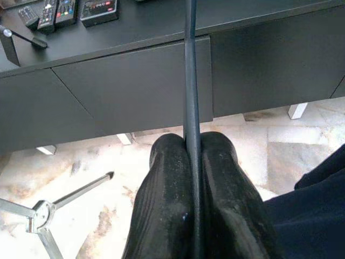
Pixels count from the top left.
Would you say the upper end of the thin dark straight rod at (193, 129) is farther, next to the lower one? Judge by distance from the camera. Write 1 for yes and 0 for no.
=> 1
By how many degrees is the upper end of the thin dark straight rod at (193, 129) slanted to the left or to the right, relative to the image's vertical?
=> left by 3°
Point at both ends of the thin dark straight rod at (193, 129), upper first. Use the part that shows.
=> (186, 0) and (199, 258)
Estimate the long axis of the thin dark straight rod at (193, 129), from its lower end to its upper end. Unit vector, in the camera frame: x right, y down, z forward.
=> x=0.01, y=-0.84, z=0.54
